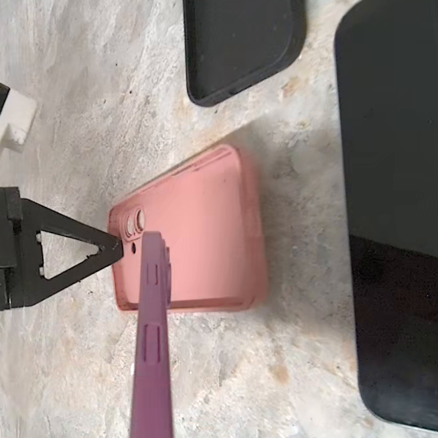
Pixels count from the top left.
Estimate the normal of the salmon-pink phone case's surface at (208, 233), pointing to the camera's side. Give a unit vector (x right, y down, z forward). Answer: [-0.74, -0.03, -0.67]
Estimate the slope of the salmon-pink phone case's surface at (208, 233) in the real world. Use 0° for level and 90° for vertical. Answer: 1 deg
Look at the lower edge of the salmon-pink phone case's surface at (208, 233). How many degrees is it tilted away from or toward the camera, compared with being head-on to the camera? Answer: Toward the camera by 1 deg
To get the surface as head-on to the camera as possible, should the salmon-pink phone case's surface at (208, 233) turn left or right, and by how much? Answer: Turn it right by 49 deg
